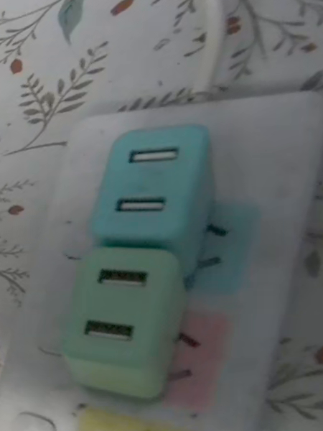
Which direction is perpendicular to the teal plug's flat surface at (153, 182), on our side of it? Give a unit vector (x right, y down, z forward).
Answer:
(-0.10, -0.44, -0.89)
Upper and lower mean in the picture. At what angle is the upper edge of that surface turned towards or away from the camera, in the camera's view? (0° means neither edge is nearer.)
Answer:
29 degrees away
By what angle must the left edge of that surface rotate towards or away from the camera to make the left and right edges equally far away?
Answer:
Turn it 8 degrees towards the camera
